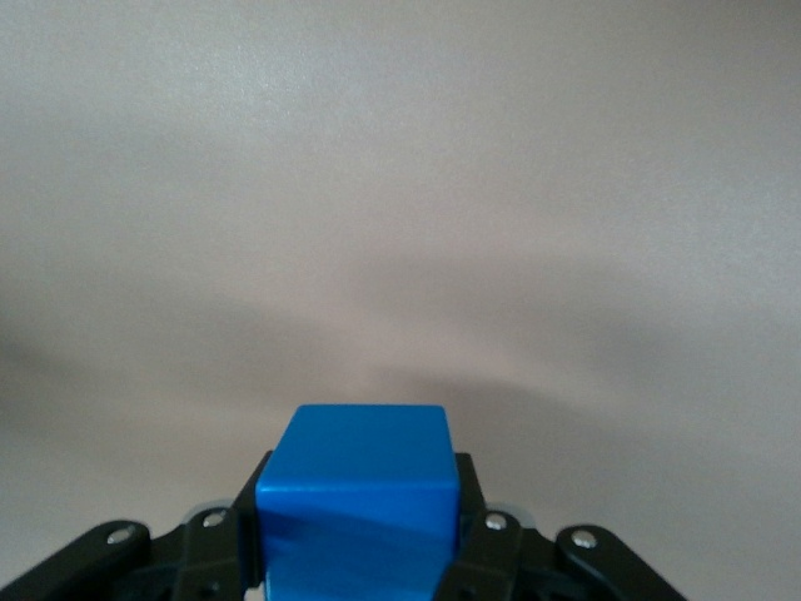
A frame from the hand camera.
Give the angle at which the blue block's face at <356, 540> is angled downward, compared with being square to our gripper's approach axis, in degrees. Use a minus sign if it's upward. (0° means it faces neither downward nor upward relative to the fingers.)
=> 3
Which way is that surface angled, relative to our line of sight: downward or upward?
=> Down
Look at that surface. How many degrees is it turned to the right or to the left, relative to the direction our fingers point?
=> 0°
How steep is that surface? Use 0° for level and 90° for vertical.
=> 6°
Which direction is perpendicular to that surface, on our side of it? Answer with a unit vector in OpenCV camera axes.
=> x=0.01, y=0.16, z=-0.99
